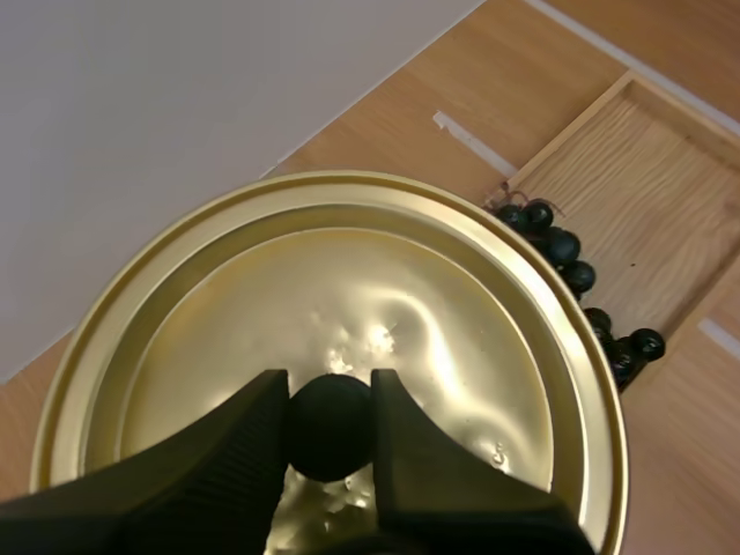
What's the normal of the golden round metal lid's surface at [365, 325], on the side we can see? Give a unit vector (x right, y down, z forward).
[-0.01, -0.23, -0.97]
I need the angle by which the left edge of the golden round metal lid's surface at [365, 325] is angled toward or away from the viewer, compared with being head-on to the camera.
1° away from the viewer
